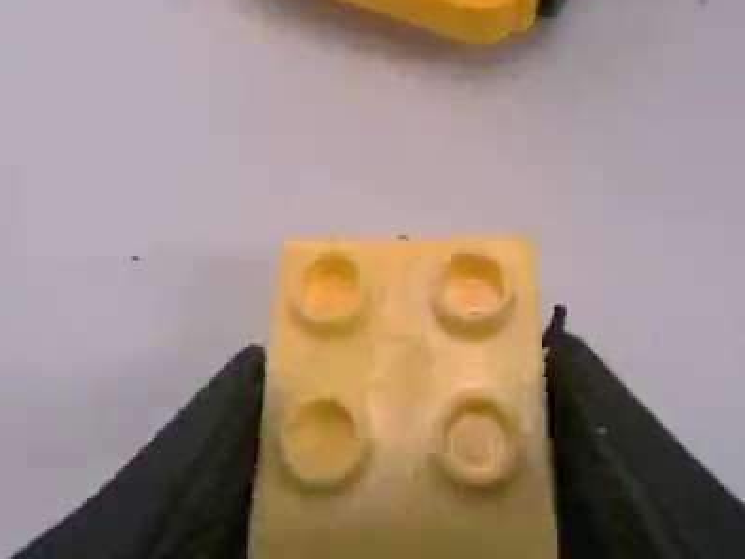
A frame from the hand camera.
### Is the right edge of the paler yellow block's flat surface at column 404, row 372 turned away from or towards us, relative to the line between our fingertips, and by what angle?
1° towards us

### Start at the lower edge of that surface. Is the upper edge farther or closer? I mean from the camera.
farther

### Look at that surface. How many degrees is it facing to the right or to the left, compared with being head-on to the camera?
1° to the left

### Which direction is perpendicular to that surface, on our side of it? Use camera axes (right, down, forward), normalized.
[-0.06, -0.29, -0.96]

